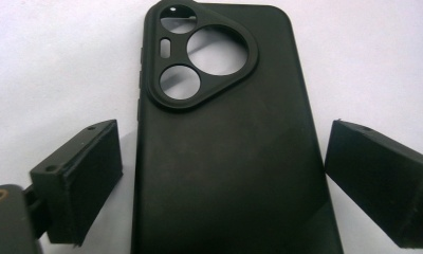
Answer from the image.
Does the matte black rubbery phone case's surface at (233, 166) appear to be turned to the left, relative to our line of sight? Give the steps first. Normal (right, down, forward): x=0.10, y=-0.32, z=-0.94
Result: No
